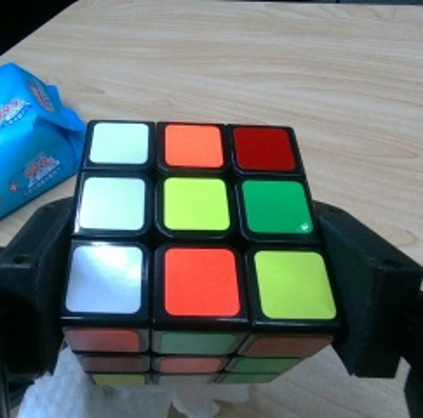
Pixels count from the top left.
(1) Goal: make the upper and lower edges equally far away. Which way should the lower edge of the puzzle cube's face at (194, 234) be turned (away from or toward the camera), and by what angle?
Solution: Turn it 29 degrees away from the camera
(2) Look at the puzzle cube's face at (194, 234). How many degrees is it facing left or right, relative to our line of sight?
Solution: 8 degrees right
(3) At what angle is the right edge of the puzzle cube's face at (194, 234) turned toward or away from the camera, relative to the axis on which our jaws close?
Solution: 0 degrees
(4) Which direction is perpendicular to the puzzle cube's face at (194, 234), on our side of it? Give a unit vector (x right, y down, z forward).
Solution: x=0.15, y=-0.53, z=-0.83
